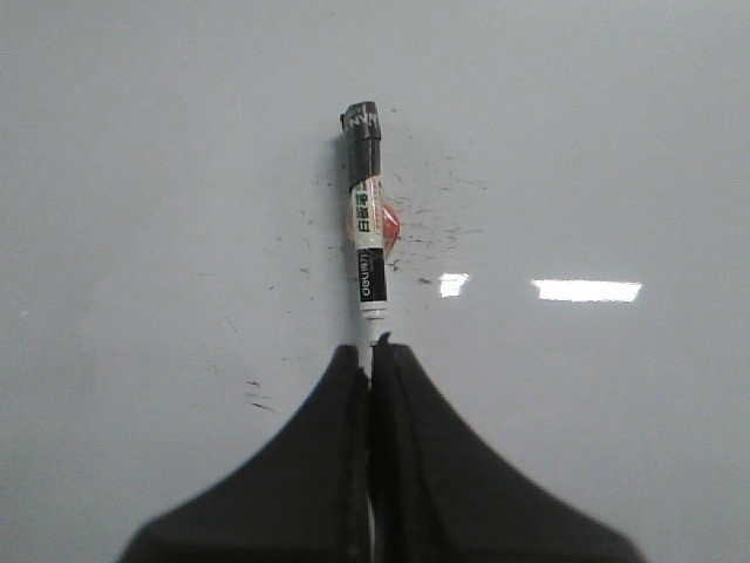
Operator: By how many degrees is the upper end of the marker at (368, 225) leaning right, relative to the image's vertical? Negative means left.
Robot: -4
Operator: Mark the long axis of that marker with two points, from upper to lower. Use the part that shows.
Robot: (360, 101) and (376, 345)
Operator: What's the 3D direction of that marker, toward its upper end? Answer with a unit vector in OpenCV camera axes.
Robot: x=-0.06, y=-1.00, z=0.05
